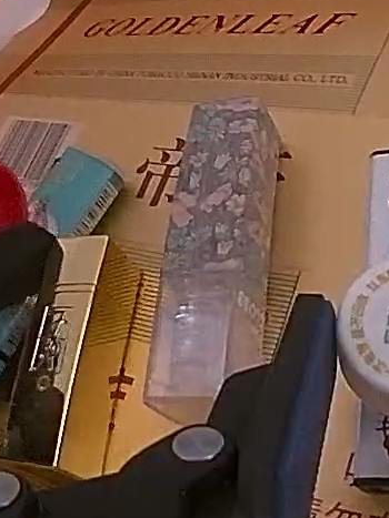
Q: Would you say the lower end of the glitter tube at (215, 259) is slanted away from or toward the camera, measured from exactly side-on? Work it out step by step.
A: Ends: lower (192, 421); upper (246, 99)
Axis, upper to lower (right, down, forward): x=-0.18, y=0.88, z=-0.44
Result: toward the camera
